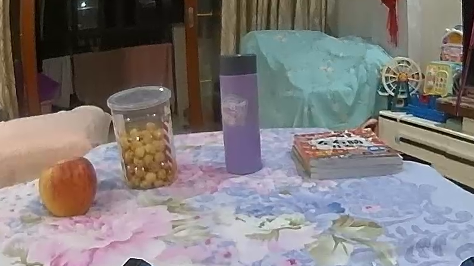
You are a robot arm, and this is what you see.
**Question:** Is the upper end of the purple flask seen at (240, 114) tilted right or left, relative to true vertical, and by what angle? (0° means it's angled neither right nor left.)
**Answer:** 1° left

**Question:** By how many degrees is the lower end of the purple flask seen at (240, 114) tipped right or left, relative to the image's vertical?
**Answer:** 4° right

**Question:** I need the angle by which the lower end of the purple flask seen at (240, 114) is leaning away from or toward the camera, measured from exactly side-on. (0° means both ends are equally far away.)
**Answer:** 10° away from the camera

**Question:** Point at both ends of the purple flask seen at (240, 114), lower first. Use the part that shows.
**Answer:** (244, 174) and (236, 54)

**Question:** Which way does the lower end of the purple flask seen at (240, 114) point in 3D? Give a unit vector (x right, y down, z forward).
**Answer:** (0.08, 0.97, 0.22)

